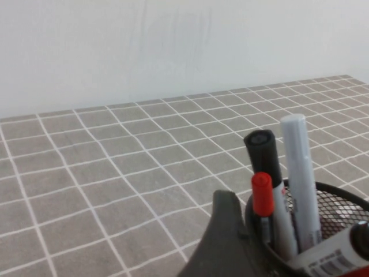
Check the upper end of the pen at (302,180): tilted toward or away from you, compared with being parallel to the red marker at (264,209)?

away from me

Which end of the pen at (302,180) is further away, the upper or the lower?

the lower end

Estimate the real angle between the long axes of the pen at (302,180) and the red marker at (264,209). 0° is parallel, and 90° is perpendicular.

27°

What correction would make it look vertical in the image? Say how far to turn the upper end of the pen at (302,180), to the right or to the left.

turn it to the right by 9°

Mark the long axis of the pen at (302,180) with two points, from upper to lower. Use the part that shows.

(292,114) and (313,251)

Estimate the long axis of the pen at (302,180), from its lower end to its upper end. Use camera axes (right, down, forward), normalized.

[-0.22, -0.94, -0.25]

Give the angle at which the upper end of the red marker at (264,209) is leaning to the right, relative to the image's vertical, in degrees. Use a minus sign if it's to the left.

-5

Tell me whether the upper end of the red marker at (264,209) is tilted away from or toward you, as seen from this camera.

toward me

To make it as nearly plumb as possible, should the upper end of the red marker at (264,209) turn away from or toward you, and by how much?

turn it away from me by 20°

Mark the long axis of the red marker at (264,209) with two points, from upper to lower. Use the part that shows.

(261,172) and (267,248)

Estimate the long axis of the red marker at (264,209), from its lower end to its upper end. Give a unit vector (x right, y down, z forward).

[-0.20, -0.73, -0.66]

